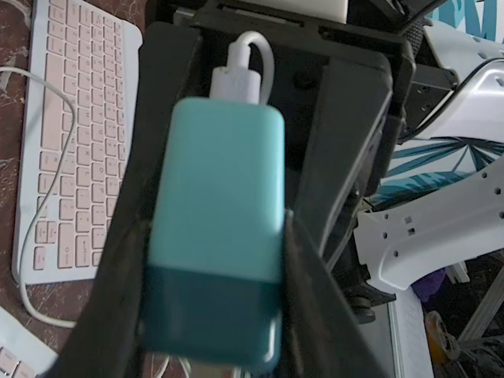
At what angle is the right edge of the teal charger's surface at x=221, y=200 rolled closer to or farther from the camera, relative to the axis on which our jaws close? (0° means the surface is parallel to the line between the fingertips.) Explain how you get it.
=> Normal (right, down, forward): x=0.01, y=-0.16, z=-0.99
Line between the fingertips: x=1.00, y=-0.02, z=0.09
Result: 4 deg closer to the camera.
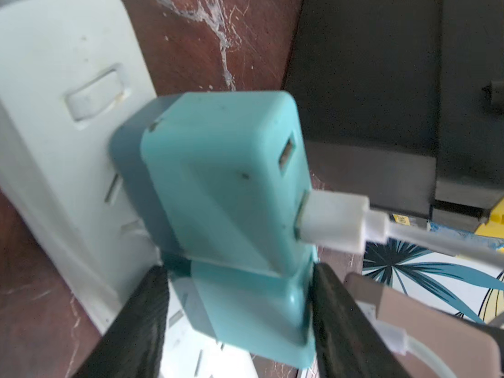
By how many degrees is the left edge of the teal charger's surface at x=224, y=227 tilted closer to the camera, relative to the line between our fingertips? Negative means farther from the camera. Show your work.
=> Normal (right, down, forward): x=-0.34, y=0.65, z=-0.68
Line between the fingertips: x=1.00, y=-0.01, z=0.05
Result: -22
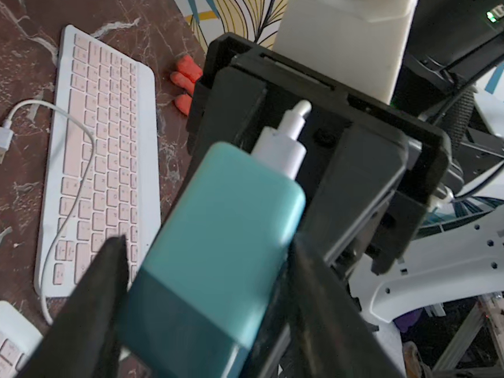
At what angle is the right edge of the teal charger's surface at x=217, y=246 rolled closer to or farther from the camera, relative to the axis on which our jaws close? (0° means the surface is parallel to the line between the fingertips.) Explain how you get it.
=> Normal (right, down, forward): x=0.16, y=-0.31, z=-0.94
Line between the fingertips: x=0.99, y=-0.02, z=0.11
Result: 4 deg farther from the camera.
